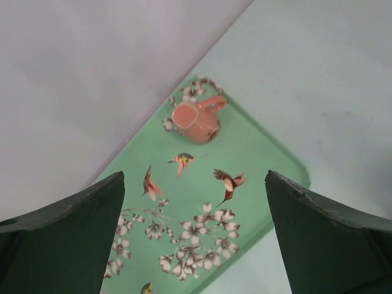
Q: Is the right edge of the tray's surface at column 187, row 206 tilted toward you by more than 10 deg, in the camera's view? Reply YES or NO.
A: YES
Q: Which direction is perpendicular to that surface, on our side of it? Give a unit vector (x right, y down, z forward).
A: (-0.37, -0.13, -0.92)
